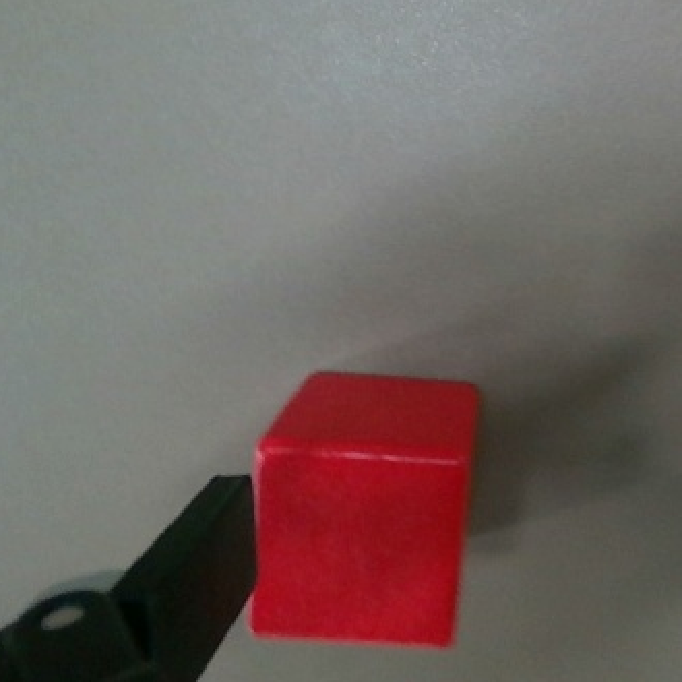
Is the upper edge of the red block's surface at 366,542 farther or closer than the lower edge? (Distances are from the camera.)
Closer.

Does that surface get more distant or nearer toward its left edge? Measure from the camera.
More distant.

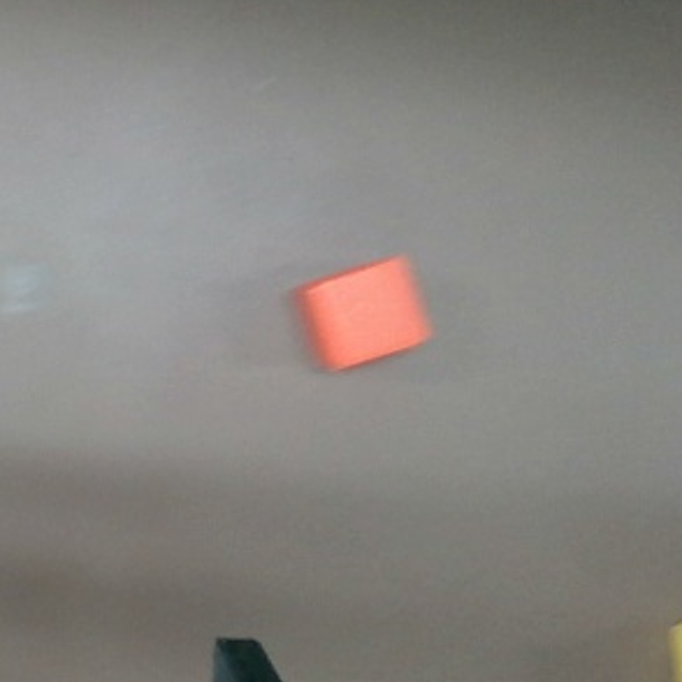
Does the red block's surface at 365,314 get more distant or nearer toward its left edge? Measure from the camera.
Nearer.

